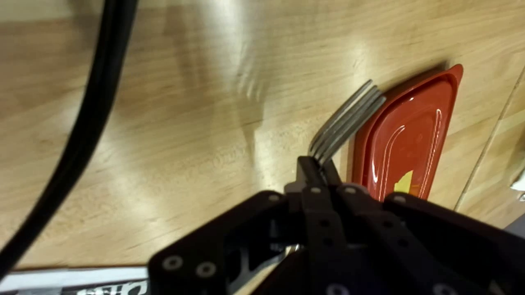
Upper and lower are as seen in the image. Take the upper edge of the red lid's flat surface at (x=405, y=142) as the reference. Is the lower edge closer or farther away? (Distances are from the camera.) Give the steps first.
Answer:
Normal (right, down, forward): x=0.50, y=0.44, z=-0.74
Result: farther away
